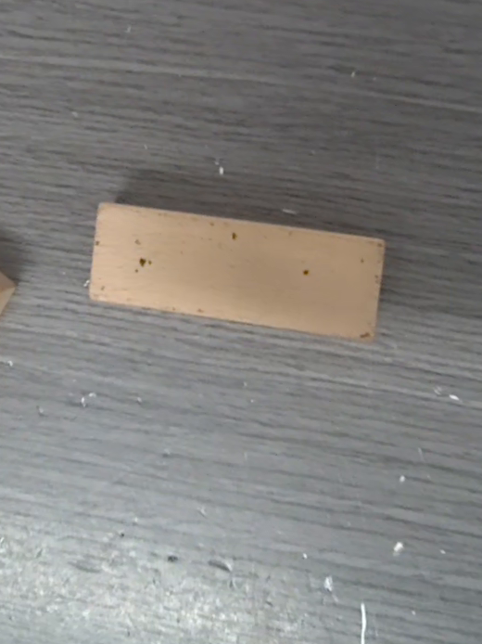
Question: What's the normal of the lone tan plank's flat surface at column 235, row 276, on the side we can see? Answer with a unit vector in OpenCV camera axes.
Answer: (-0.08, 0.17, -0.98)

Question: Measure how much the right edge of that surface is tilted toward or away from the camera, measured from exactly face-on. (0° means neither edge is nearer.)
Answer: toward by 5°

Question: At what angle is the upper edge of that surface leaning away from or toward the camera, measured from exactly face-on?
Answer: toward by 6°

